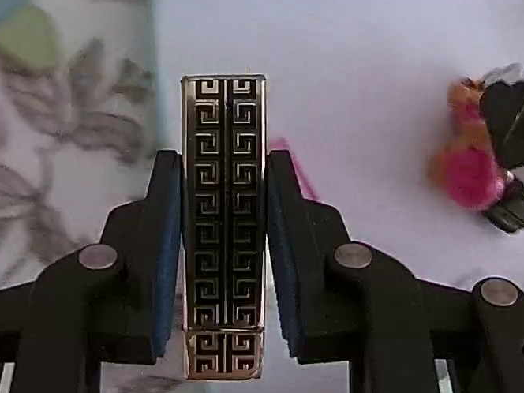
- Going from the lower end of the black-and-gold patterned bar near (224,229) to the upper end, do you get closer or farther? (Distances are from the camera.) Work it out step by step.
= Ends: upper (225,75); lower (223,381)
Axis, lower to upper (right, down, forward): (0.00, -0.98, -0.17)
Result: closer
